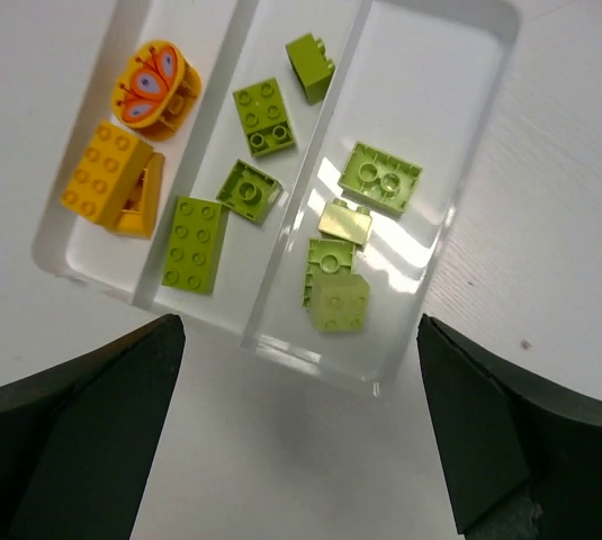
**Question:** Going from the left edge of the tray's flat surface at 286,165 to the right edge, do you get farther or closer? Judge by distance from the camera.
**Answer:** closer

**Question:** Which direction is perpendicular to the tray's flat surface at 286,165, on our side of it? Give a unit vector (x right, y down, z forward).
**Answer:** x=-0.14, y=-0.03, z=-0.99

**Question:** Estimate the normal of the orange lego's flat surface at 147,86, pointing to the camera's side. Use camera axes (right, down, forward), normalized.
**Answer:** x=-0.12, y=-0.04, z=-0.99

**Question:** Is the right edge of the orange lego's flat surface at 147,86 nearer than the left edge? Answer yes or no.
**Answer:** yes

